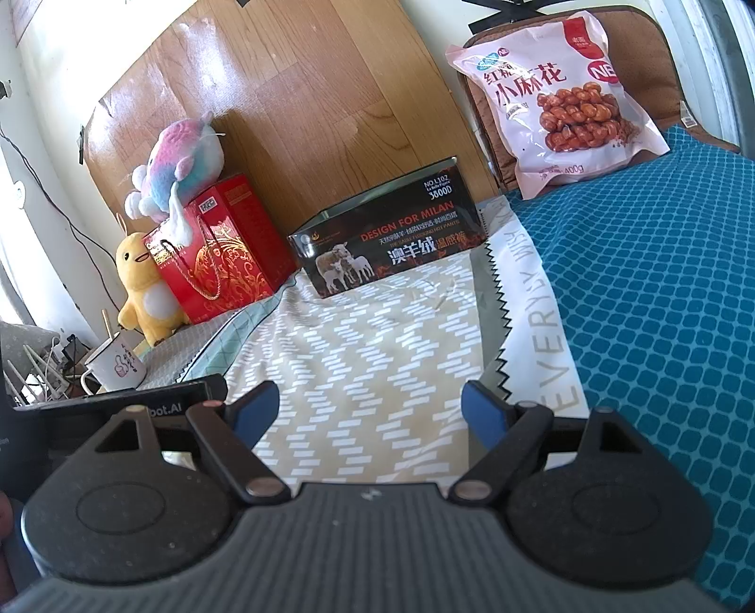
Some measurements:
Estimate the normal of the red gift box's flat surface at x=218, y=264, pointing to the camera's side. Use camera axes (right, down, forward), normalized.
[-0.15, 0.50, -0.85]
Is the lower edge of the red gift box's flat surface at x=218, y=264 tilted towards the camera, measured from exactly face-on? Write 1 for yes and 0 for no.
0
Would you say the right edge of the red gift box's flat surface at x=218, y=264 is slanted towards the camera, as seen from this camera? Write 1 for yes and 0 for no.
1
